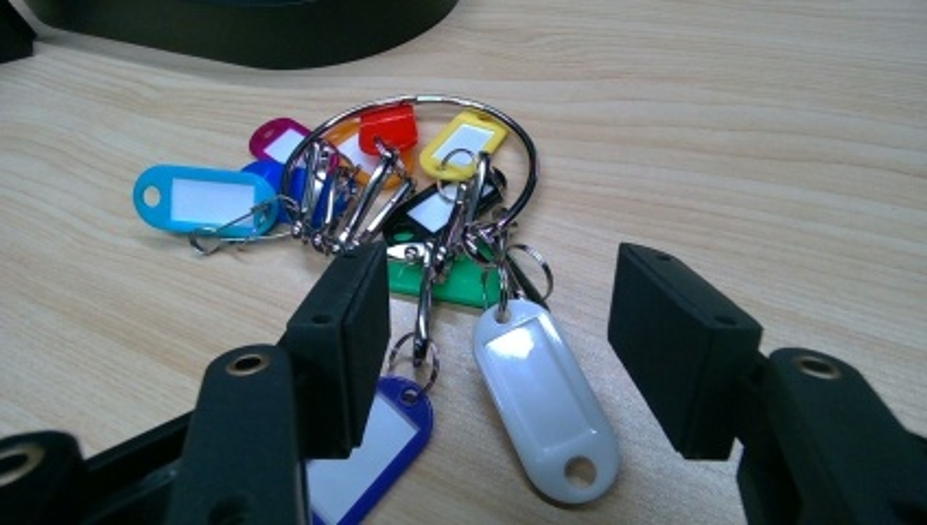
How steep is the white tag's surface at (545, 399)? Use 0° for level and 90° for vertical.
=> 15 deg
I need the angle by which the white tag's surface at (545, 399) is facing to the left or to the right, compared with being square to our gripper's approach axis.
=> 7 deg left
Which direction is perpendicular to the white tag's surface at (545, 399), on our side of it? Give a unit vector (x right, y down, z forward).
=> [-0.08, -0.38, -0.92]
